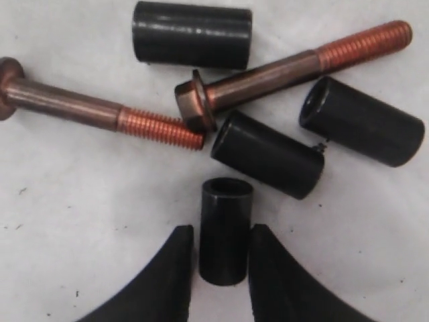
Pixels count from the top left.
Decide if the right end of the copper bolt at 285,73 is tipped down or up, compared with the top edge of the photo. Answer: Up.
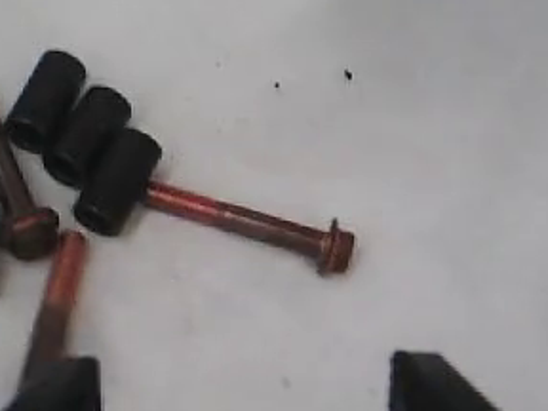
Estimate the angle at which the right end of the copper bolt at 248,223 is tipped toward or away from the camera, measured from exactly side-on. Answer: Toward by 1°.
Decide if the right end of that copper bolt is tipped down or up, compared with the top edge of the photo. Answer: Down.
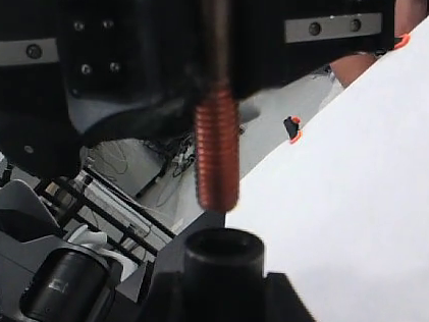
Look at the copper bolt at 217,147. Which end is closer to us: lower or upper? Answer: Upper.
